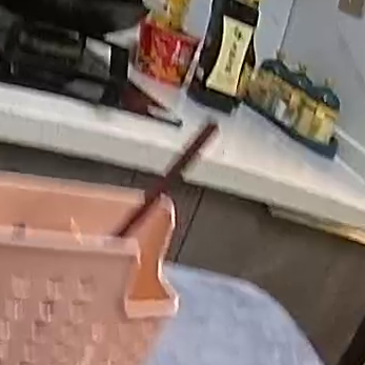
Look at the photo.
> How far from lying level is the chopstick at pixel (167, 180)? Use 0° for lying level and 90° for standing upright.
65 deg
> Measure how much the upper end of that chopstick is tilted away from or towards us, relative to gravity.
away from us by 14 deg
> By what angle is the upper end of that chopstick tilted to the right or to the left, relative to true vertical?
to the right by 22 deg
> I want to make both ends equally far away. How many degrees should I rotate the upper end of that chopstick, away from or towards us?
turn it away from us by 3 deg
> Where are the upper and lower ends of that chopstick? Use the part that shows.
(215, 122) and (117, 238)
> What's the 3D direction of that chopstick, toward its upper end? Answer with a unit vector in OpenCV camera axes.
[0.67, -0.74, -0.04]
